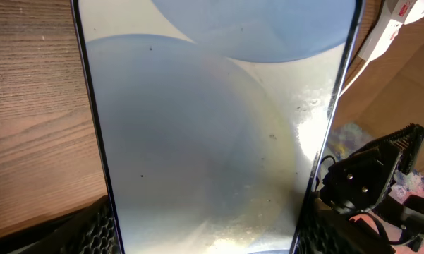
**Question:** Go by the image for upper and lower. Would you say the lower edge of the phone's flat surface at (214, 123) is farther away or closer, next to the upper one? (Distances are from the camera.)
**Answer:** farther away

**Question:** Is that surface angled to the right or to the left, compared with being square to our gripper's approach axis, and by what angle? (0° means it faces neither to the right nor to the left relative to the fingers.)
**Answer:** left by 1 degree

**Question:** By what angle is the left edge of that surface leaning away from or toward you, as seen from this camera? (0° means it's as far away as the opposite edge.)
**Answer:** toward by 3 degrees

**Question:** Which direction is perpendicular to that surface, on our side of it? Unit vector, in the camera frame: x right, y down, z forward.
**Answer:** x=0.03, y=0.41, z=-0.91

